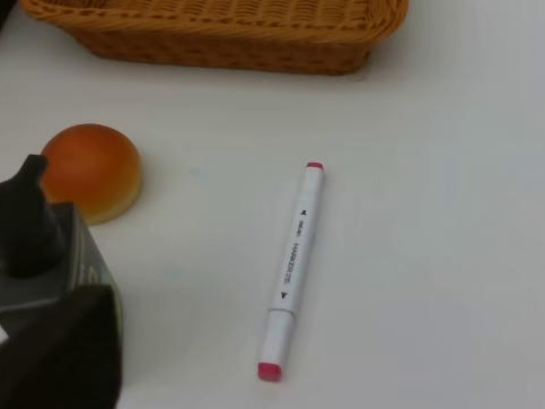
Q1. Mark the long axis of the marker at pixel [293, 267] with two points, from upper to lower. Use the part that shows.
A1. [318, 162] and [266, 380]

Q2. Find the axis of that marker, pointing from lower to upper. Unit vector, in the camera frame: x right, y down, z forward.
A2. [0.21, -0.76, 0.61]

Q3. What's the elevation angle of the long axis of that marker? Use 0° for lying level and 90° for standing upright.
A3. 3°

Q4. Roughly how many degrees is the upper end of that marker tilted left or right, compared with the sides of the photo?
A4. 13° right

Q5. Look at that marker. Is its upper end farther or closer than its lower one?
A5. farther

